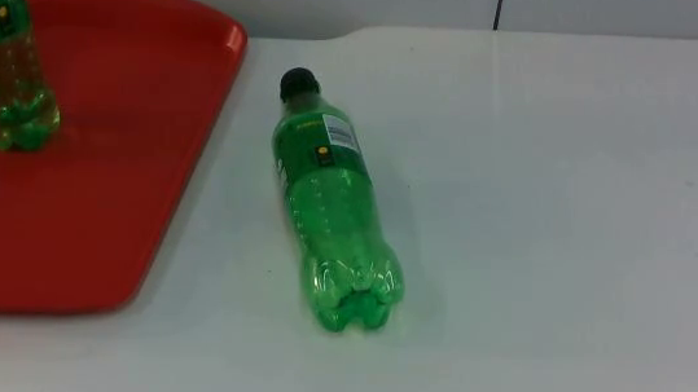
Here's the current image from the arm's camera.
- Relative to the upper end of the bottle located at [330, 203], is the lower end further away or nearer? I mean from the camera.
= nearer
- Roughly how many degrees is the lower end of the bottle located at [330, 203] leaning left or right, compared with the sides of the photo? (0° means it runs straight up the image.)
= right by 14 degrees
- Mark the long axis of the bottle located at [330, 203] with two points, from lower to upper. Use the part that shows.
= [363, 331] and [296, 68]
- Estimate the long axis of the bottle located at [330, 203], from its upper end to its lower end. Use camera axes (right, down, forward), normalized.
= [0.21, 0.73, -0.65]
